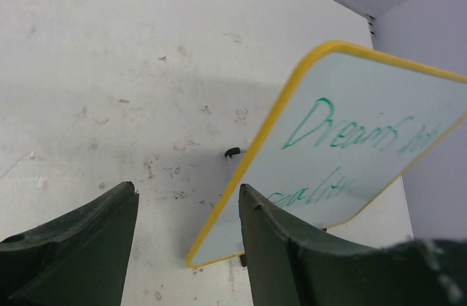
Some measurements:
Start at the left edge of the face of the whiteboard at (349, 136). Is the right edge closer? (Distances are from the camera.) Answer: no
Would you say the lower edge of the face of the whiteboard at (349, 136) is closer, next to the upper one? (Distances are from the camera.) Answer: no
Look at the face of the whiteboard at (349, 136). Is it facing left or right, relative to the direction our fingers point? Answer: right
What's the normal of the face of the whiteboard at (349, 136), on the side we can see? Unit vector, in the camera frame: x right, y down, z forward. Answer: (0.49, 0.66, -0.56)
